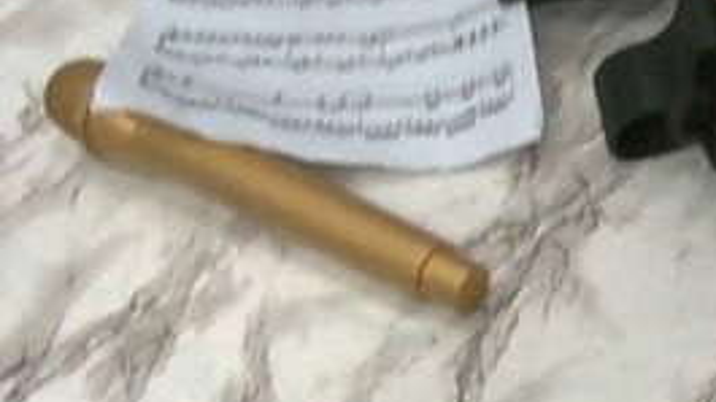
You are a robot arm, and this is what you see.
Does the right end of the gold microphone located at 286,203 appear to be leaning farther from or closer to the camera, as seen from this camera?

closer to the camera

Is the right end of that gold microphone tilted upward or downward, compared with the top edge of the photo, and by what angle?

downward by 23°

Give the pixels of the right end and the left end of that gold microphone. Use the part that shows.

488,290 and 40,96

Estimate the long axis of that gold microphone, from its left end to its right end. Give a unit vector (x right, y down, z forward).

(0.78, 0.34, -0.52)

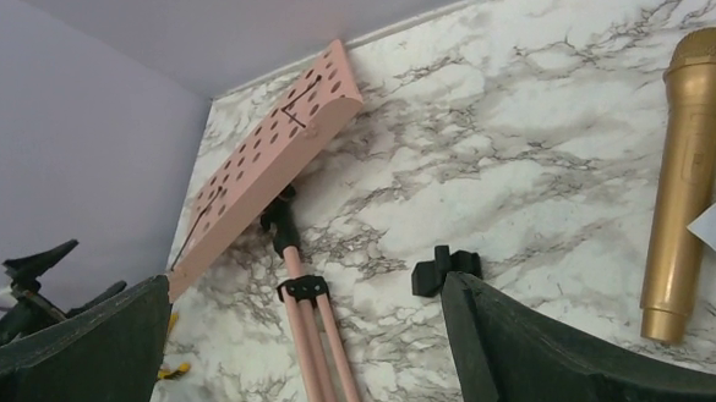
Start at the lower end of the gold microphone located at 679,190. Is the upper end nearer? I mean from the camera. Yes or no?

no

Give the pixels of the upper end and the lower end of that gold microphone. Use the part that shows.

692,30 and 667,343

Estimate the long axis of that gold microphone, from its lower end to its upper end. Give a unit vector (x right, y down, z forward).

(0.18, -0.96, 0.21)

